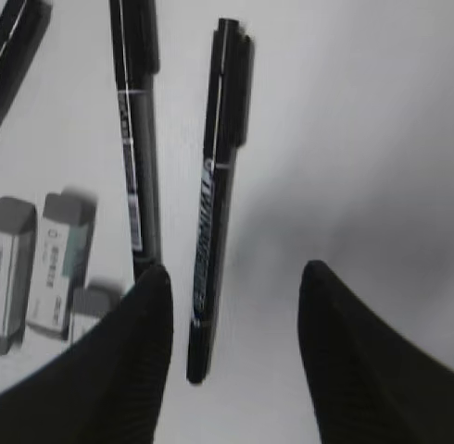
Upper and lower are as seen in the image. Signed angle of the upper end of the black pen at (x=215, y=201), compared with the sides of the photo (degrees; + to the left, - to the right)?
-6

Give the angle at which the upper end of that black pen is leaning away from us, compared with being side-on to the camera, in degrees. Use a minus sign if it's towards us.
-16

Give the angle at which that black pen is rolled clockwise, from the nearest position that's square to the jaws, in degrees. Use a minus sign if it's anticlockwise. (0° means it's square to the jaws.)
6

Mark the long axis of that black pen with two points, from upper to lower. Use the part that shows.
(x=234, y=19) and (x=196, y=383)

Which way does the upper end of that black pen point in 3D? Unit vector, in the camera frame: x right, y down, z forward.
(0.10, -0.95, -0.28)

